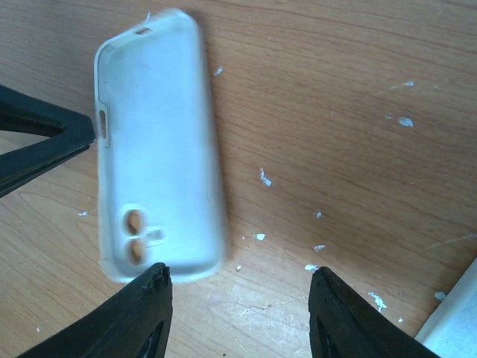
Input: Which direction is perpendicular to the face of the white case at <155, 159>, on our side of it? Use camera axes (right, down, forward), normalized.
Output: [-0.35, -0.02, -0.94]
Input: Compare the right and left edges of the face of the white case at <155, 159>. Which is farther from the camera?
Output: Left
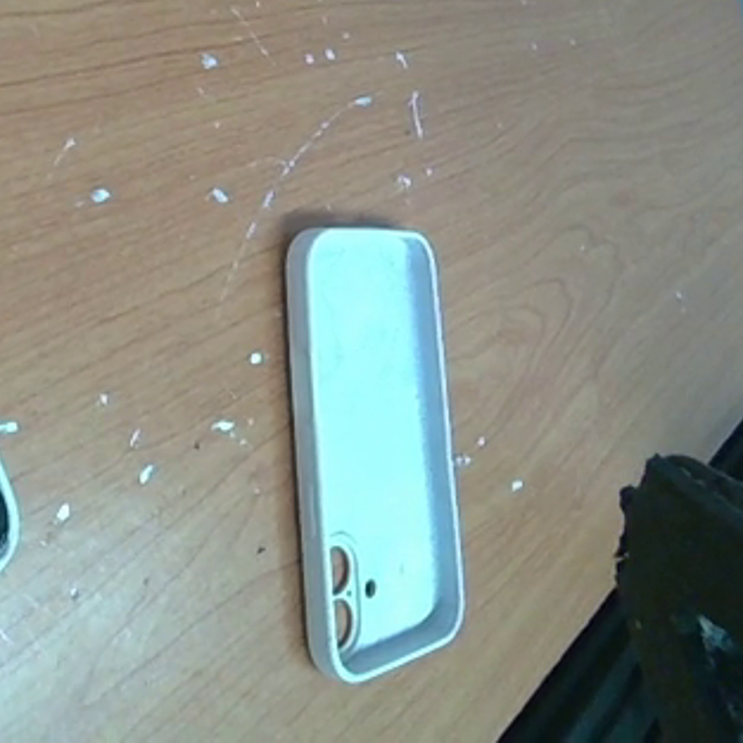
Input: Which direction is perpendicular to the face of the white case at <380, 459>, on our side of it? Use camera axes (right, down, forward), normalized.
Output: [0.77, 0.01, -0.63]
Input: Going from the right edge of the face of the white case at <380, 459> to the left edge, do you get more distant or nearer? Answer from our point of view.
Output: Nearer
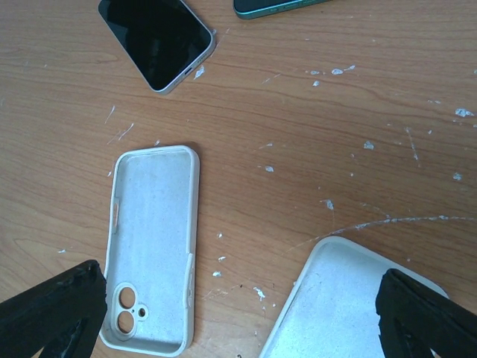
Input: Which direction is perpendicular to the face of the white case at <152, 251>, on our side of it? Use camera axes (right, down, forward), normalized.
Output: [-0.34, -0.19, -0.92]
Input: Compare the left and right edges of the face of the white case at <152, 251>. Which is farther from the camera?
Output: Left
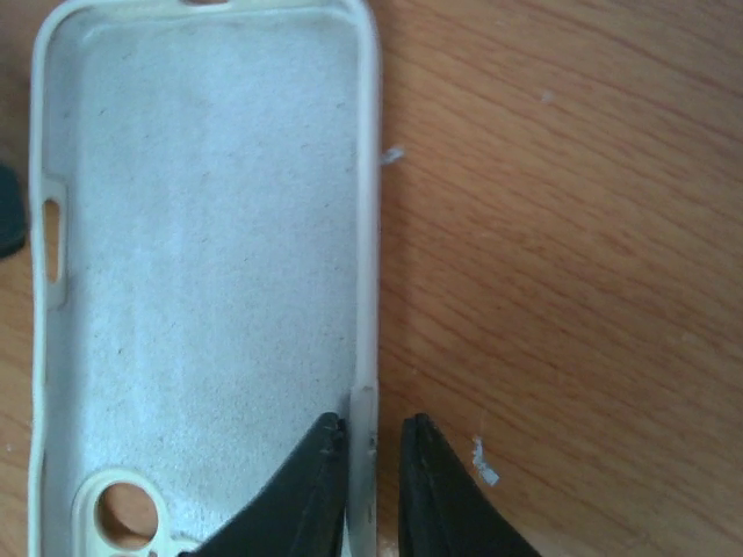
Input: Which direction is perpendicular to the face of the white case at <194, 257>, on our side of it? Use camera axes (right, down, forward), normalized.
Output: [-0.17, 0.02, -0.98]
